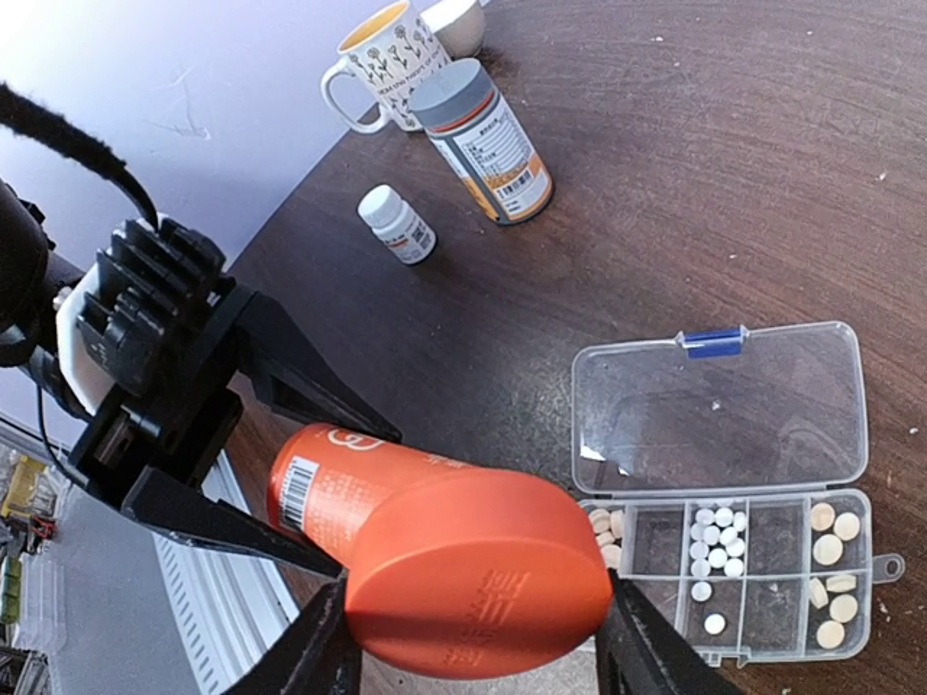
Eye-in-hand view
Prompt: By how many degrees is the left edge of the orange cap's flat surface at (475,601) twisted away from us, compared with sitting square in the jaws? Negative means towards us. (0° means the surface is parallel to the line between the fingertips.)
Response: -5

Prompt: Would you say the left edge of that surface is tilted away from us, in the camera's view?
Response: no

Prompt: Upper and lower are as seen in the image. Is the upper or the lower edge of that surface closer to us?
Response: the upper edge

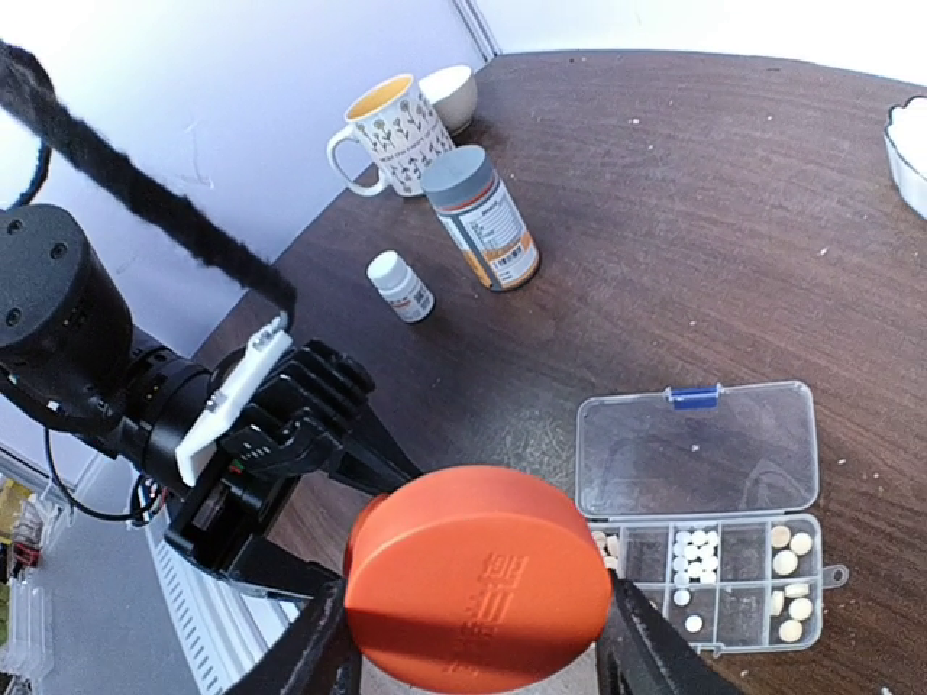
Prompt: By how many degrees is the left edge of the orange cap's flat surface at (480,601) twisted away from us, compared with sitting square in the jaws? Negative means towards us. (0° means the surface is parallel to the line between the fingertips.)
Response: -7

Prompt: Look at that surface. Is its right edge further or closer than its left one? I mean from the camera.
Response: further

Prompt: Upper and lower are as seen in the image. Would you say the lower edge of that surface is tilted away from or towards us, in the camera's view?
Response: away from us

